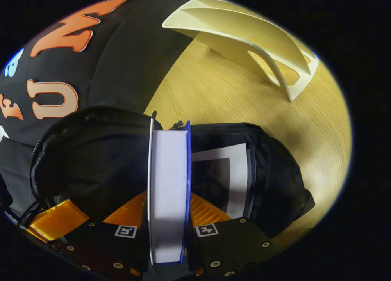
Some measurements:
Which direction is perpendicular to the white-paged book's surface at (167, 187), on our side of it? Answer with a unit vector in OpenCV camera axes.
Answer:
x=0.24, y=-0.31, z=-0.92
